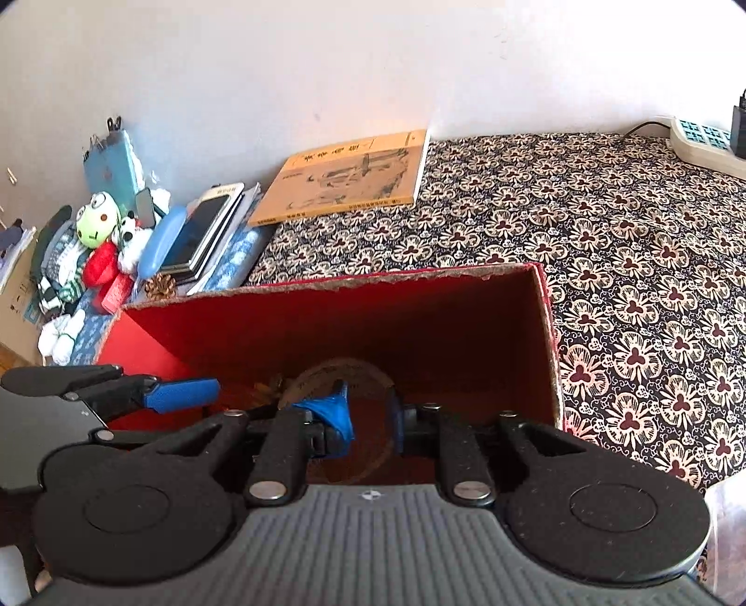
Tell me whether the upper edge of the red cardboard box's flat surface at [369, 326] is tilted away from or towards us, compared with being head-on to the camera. Towards us.
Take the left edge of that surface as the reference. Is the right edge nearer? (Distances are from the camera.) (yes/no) Yes.
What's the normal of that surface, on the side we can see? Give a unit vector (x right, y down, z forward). (-0.18, 0.76, -0.63)
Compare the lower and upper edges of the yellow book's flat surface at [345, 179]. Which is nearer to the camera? The lower edge.
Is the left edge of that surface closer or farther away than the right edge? Farther away.
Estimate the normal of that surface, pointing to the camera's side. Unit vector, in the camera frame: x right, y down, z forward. (-0.32, -0.57, -0.76)
